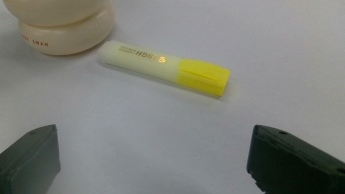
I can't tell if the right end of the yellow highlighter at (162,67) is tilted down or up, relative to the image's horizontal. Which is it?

Down

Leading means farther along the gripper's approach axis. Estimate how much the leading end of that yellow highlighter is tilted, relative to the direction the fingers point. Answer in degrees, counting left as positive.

64

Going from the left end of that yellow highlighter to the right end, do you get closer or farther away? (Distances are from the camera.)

Closer

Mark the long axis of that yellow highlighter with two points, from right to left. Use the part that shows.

(226,86) and (99,48)

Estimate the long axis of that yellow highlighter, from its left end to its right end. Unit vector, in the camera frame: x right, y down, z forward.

[0.92, 0.32, -0.20]

